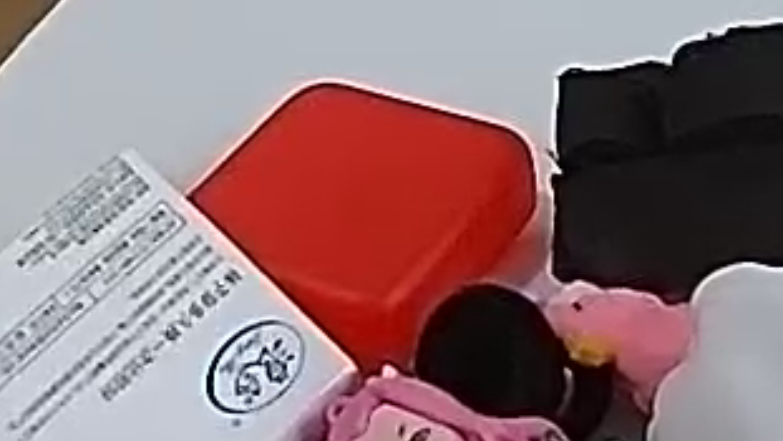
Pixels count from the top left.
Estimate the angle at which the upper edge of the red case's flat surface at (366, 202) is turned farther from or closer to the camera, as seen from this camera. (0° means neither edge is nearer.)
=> 50° farther
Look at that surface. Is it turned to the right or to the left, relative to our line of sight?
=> left
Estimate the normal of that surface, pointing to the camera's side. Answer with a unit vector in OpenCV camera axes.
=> (-0.19, -0.75, -0.64)
